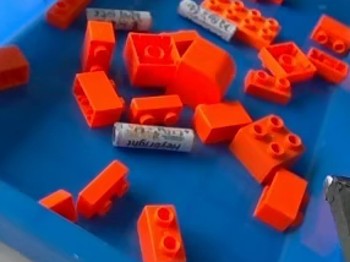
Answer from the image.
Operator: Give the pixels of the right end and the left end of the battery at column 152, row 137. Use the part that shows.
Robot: column 193, row 140 and column 112, row 134
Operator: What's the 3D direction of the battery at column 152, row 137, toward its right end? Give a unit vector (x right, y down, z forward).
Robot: [0.94, 0.09, 0.34]
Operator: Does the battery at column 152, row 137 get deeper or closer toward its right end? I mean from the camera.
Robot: Deeper.
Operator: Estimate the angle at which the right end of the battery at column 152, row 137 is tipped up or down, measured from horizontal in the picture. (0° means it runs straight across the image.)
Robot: Down by 5°.
